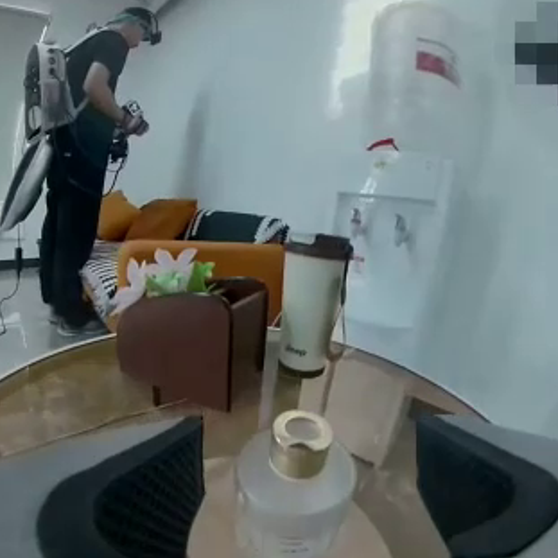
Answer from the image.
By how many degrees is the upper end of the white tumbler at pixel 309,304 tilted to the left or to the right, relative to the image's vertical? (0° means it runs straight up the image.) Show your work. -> Ends: upper 319,233; lower 300,376
Result: right by 8°
